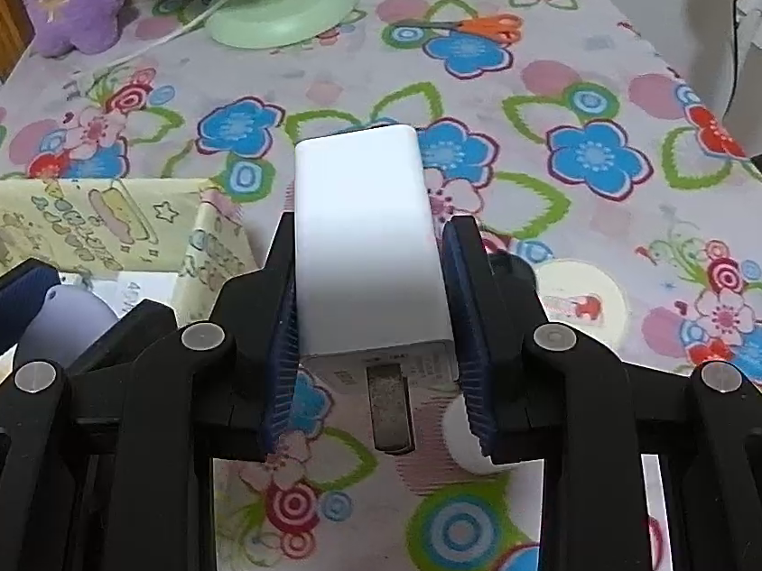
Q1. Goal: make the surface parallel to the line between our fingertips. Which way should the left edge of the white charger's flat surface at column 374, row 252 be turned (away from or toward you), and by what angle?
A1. Turn it 10° toward me.

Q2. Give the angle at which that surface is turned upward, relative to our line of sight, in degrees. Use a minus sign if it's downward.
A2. 22

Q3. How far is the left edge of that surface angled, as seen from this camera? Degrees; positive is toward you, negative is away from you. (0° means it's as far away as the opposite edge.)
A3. -11

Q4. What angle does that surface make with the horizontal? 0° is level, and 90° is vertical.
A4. 14°.

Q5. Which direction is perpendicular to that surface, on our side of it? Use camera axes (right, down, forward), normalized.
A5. x=-0.16, y=-0.32, z=-0.93

